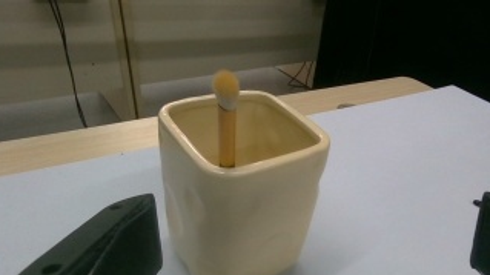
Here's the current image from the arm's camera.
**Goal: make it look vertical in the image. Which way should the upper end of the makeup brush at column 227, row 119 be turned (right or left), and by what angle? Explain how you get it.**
Ends: upper column 227, row 70; lower column 227, row 166
Result: 0 degrees

